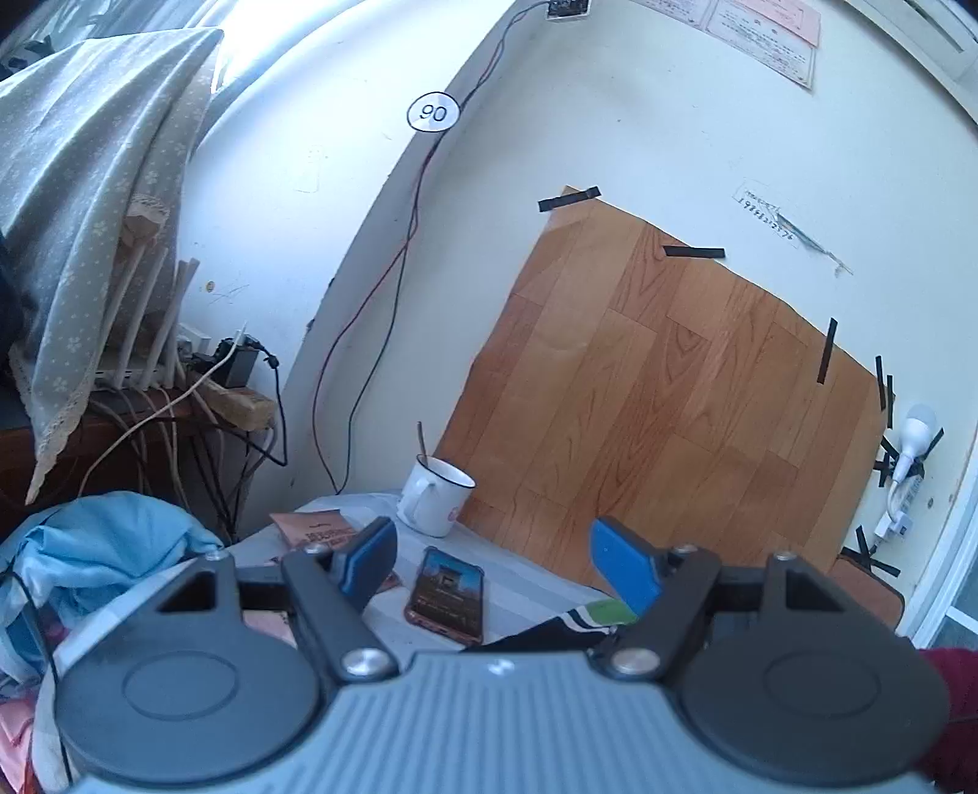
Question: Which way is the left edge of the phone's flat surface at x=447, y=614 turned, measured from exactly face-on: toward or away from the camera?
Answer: toward the camera

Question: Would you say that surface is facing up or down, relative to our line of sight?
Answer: up

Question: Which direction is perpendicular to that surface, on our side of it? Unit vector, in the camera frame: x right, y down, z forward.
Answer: [0.47, -0.88, -0.07]

